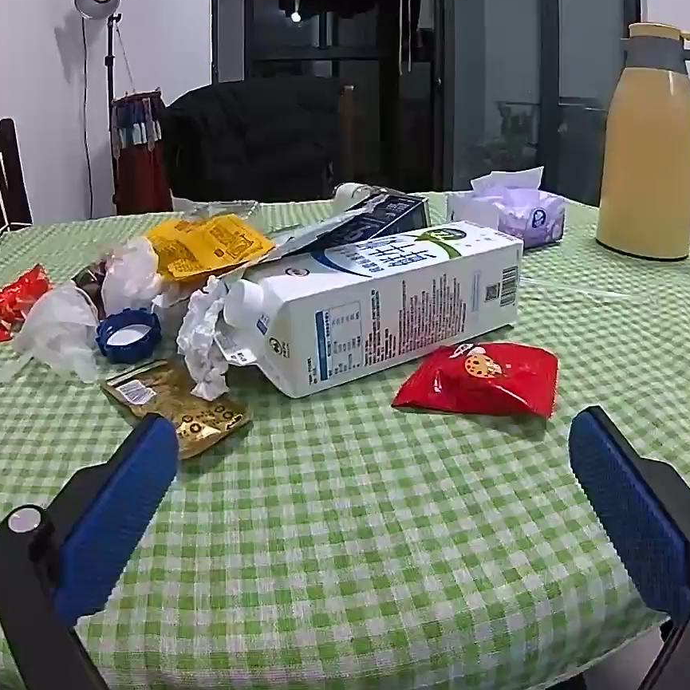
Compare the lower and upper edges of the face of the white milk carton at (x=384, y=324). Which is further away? the lower edge
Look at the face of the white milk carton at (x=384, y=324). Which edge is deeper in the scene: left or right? the right edge
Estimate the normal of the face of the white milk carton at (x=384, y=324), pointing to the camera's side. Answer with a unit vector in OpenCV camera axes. x=0.47, y=0.40, z=-0.78
